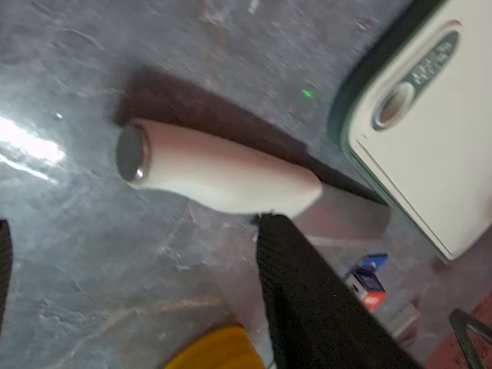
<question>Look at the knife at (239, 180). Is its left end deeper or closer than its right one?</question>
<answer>Closer.</answer>
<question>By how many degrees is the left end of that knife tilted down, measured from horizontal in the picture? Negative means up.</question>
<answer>-20</answer>
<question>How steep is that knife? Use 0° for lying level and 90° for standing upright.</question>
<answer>4°.</answer>
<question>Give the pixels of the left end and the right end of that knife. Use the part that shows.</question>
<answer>(119, 137) and (388, 233)</answer>
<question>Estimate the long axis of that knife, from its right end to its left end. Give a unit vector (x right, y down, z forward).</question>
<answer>[-0.45, -0.12, -0.88]</answer>
